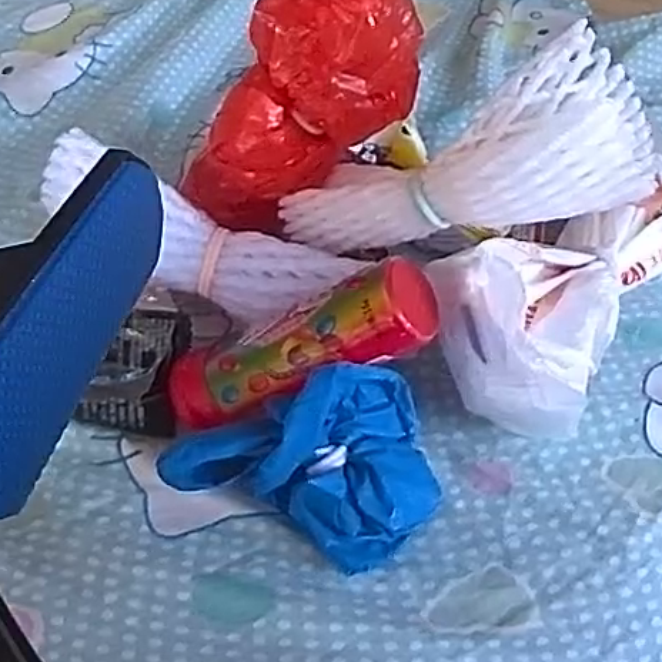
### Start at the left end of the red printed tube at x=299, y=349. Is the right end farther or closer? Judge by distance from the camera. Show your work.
Ends: right x=429, y=285; left x=167, y=408
Axis, left to right (right, down, forward): (0.79, -0.41, -0.45)
Result: Closer

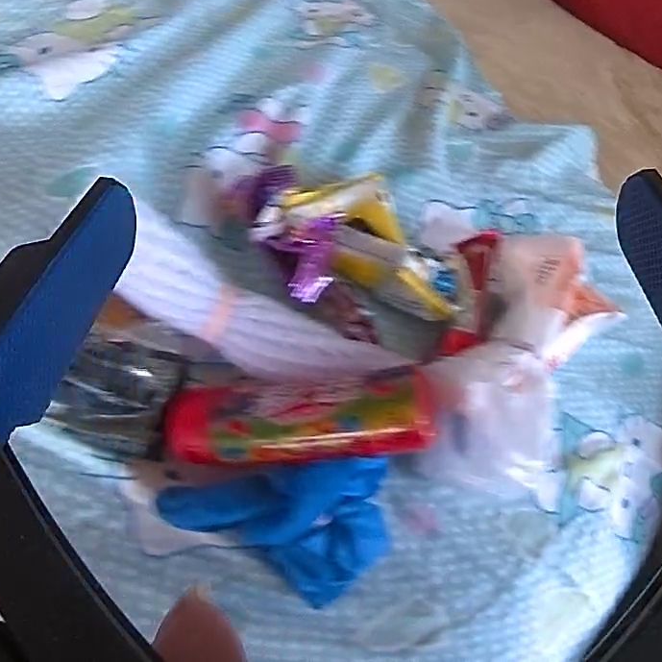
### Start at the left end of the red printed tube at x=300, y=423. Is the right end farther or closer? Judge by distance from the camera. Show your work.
Ends: right x=434, y=404; left x=164, y=428
Axis, left to right (right, down, forward): (0.94, -0.17, -0.30)
Result: Closer

